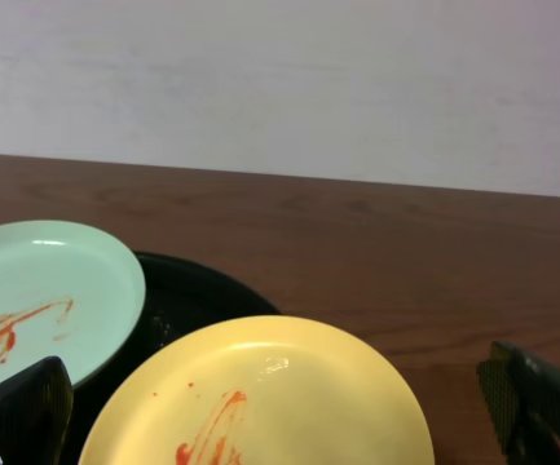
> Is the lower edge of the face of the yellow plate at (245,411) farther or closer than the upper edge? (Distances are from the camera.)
Closer
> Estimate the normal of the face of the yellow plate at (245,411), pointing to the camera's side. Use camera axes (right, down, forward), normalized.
x=0.04, y=-0.80, z=-0.60
